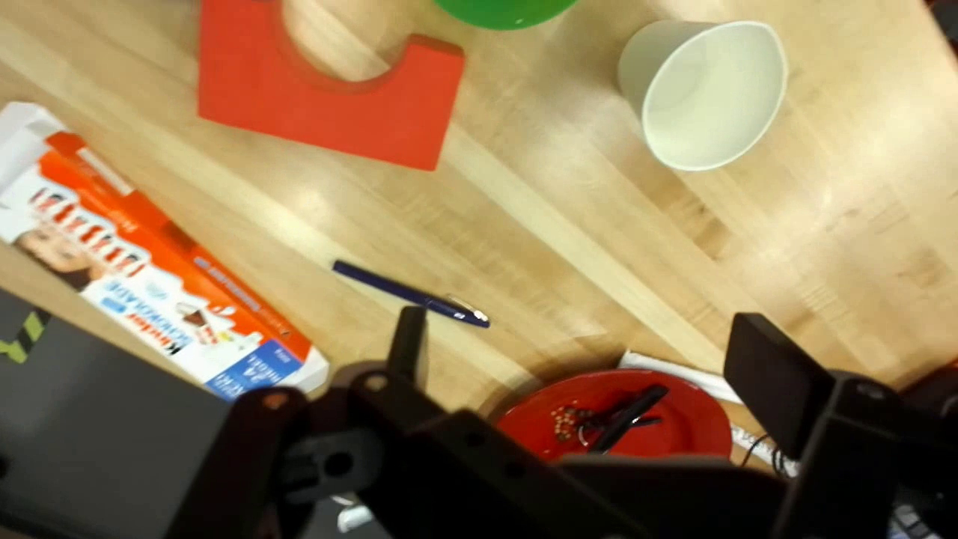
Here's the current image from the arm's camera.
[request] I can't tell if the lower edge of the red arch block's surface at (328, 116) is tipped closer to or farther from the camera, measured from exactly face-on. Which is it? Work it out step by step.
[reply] Normal (right, down, forward): x=0.00, y=0.55, z=-0.84
Result: farther
